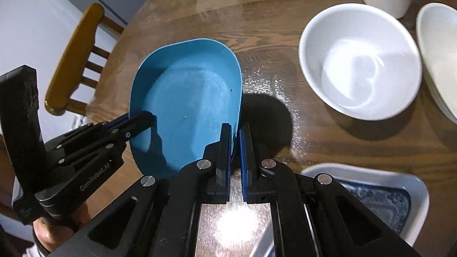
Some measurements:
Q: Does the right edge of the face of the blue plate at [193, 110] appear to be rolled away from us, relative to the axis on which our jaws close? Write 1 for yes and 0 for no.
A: 0
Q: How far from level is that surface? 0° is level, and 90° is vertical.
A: 9°
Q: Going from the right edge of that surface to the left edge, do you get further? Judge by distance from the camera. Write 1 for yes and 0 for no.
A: 1
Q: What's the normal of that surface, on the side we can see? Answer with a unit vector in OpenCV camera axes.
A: [-0.41, -0.05, -0.91]
